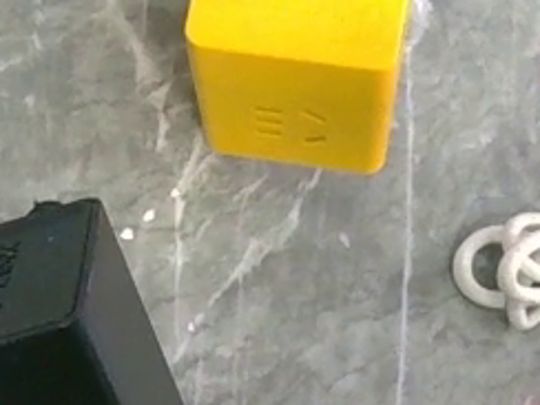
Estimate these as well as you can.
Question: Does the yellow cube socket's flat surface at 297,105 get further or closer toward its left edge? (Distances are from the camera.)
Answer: further

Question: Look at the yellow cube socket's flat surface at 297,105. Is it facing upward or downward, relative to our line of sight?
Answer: downward

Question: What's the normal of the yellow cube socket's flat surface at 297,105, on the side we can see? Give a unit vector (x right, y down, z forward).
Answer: (-0.19, 0.88, -0.43)

